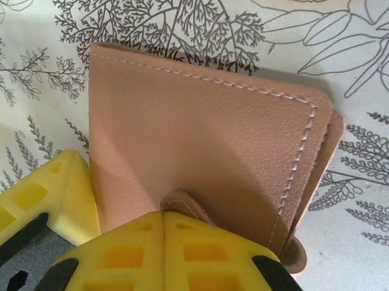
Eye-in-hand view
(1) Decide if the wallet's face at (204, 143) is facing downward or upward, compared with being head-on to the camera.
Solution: down
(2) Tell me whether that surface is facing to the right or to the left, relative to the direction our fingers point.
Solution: left
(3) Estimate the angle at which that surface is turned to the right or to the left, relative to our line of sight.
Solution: 25° left
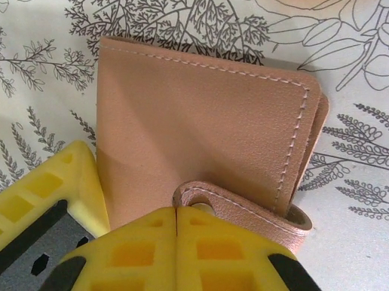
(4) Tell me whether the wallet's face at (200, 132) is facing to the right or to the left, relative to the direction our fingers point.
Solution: left
